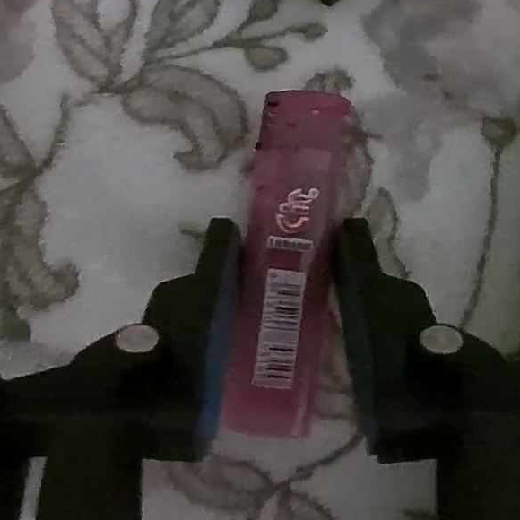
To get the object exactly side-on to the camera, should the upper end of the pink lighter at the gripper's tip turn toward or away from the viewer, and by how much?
turn it 5° toward the viewer
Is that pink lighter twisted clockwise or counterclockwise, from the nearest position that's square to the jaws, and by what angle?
6° CW
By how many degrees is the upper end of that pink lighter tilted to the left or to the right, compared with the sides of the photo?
5° right
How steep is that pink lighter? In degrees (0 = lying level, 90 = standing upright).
3°
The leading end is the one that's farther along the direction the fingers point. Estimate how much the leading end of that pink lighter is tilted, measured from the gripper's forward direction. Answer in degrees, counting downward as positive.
-52
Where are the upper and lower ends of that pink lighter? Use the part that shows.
column 301, row 90 and column 271, row 438
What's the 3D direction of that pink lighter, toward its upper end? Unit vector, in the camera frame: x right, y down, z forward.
[0.10, -0.99, 0.09]
